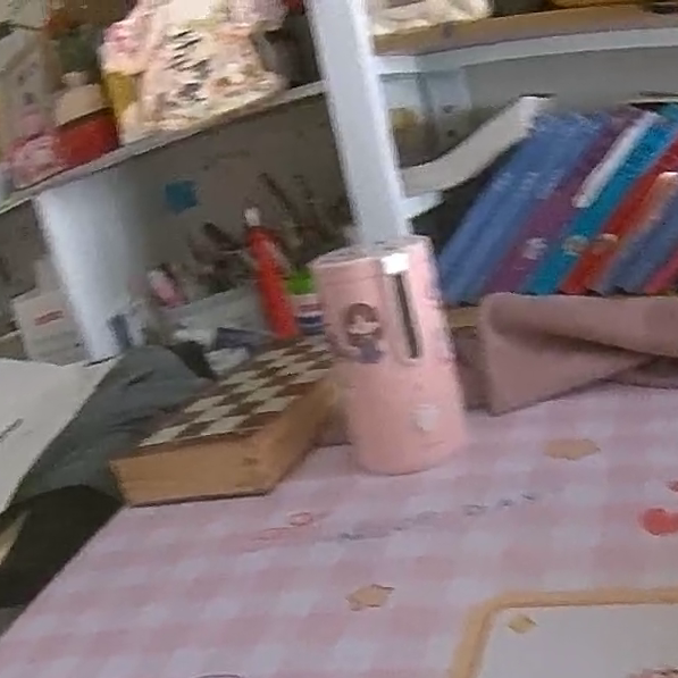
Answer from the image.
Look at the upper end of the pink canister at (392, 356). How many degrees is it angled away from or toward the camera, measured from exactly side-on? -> 16° toward
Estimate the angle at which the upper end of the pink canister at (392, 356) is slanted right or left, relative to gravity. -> 0°
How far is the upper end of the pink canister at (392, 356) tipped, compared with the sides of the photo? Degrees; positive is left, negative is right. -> 13
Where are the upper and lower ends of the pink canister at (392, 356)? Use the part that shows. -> (367, 243) and (418, 470)
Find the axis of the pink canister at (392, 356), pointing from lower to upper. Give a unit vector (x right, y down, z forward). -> [-0.25, -0.94, -0.24]
